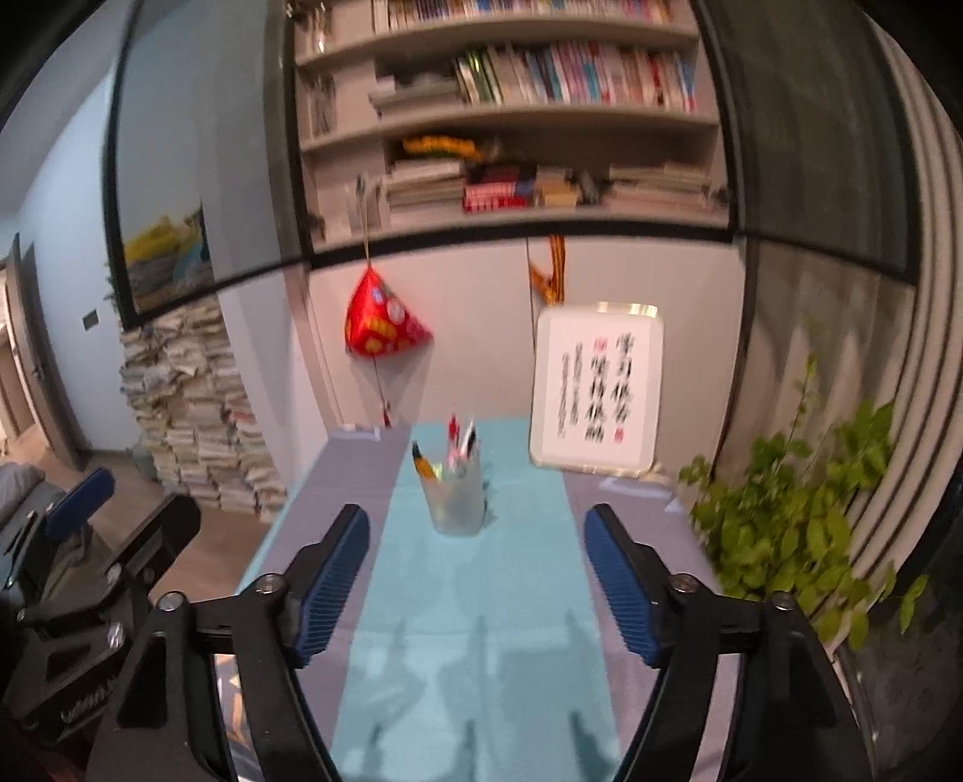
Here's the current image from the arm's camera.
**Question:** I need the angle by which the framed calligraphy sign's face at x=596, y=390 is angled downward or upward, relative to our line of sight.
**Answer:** 0°

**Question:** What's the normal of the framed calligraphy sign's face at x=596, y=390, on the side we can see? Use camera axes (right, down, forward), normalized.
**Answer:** (-0.36, 0.01, -0.93)

